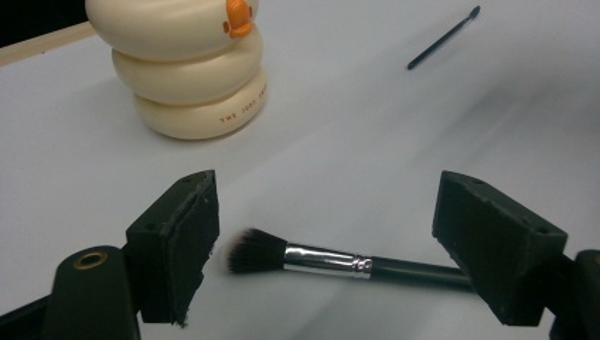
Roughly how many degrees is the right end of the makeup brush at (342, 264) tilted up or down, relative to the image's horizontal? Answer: down by 7 degrees
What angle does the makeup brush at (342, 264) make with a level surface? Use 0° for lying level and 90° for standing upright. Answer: 0 degrees
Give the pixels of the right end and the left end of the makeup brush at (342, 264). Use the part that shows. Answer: (471, 280) and (227, 249)
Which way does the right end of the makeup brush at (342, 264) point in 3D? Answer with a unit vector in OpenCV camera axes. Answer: (0.99, 0.10, -0.08)
